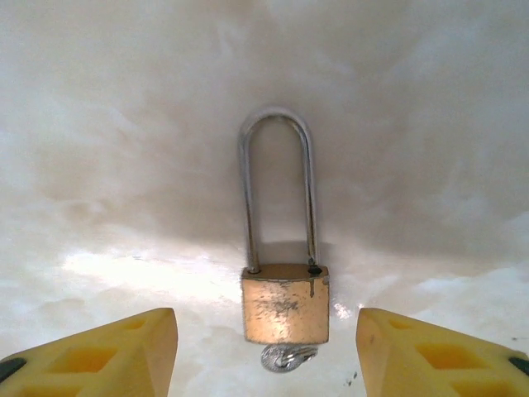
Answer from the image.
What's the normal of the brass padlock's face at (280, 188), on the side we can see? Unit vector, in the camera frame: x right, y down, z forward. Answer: (-0.06, 0.27, -0.96)
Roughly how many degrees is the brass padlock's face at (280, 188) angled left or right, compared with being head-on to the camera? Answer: 1° left
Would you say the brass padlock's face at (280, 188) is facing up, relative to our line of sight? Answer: No
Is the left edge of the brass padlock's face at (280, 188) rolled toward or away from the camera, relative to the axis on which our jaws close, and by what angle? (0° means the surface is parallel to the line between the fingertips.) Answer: 4° away
